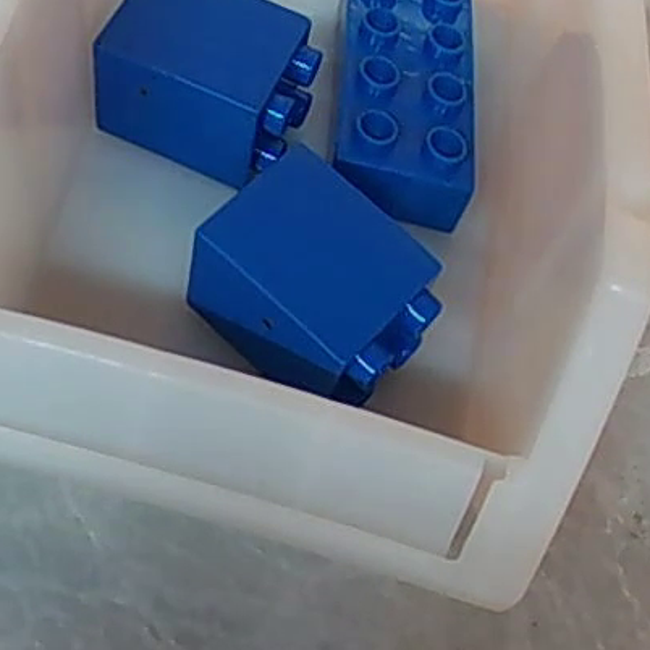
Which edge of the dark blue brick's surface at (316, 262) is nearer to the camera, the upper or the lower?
the lower edge
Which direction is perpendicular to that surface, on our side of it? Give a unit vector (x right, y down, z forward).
[0.21, -0.43, -0.88]
